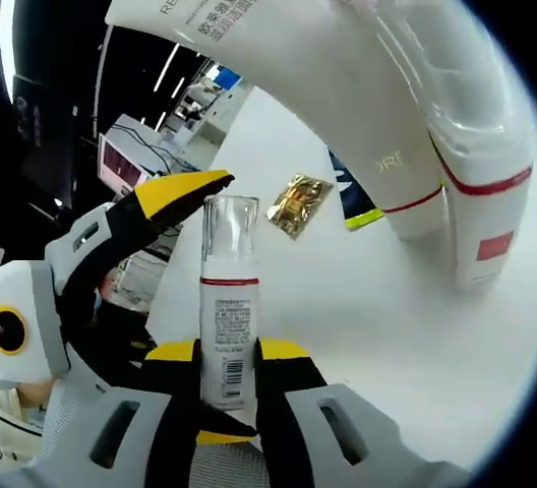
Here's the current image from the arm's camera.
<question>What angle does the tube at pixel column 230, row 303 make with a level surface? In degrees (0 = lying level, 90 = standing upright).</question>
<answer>24 degrees</answer>
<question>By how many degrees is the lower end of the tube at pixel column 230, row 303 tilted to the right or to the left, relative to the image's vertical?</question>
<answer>0 degrees</answer>
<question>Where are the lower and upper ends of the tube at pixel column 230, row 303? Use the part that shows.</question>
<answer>column 230, row 410 and column 229, row 195</answer>
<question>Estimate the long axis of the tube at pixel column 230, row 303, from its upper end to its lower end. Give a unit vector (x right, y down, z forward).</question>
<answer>[0.02, 1.00, -0.06]</answer>
